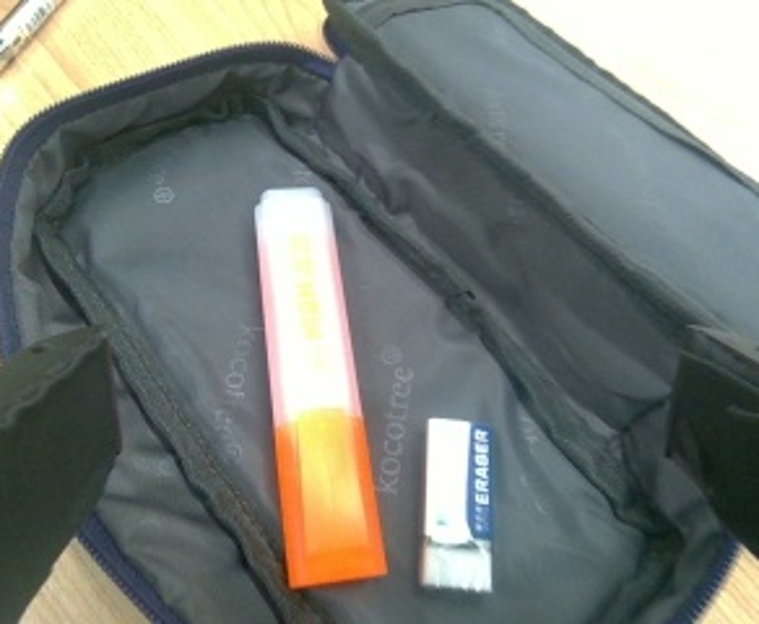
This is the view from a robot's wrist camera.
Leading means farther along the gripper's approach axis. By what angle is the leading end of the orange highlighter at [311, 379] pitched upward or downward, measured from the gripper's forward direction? 45° up.
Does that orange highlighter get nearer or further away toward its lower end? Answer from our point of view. Nearer.
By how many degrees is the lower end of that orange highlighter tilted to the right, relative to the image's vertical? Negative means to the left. 7
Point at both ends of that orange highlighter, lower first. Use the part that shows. [335, 584] and [290, 188]
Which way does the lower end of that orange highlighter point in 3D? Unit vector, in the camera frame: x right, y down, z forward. (0.16, 0.88, -0.45)
